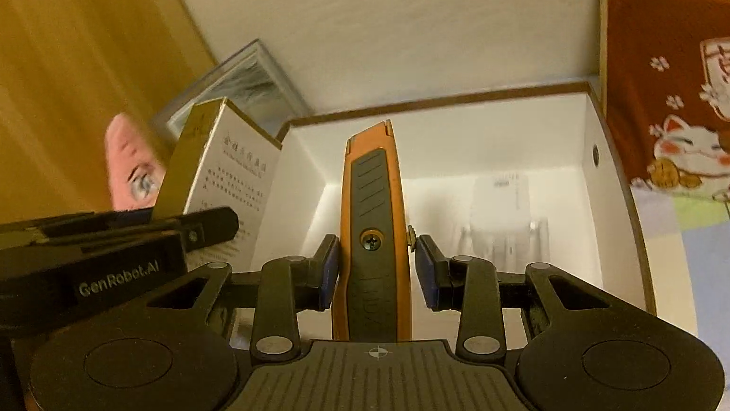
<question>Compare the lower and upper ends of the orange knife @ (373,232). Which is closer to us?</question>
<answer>Lower</answer>
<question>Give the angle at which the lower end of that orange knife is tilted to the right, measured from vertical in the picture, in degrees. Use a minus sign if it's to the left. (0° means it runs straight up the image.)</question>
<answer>2</answer>
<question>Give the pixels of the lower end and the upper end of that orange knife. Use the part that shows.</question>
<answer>(377,342) and (369,121)</answer>
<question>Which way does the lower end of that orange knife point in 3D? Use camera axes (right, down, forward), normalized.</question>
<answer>x=0.01, y=0.85, z=-0.53</answer>
